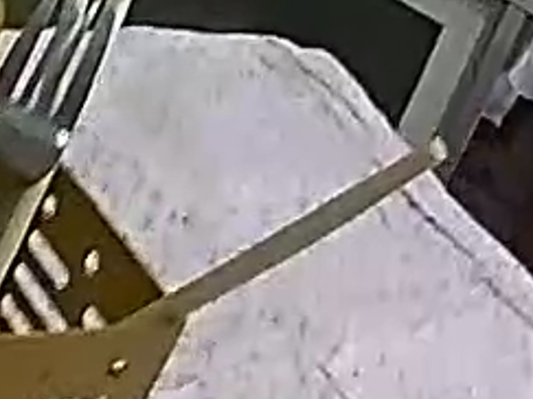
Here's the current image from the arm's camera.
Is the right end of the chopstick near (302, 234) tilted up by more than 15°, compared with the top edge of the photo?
yes

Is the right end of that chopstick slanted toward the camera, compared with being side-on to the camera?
yes

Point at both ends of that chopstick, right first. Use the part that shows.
(443, 145) and (156, 318)

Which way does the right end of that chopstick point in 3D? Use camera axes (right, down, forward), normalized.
(0.79, -0.45, -0.42)

